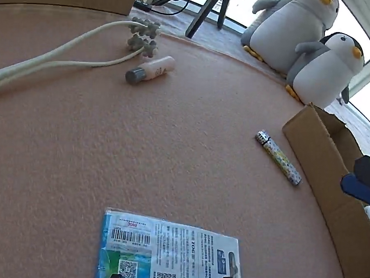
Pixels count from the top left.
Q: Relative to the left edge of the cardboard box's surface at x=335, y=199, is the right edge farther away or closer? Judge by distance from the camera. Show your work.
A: Normal (right, down, forward): (-0.86, -0.05, -0.51)
Result: closer
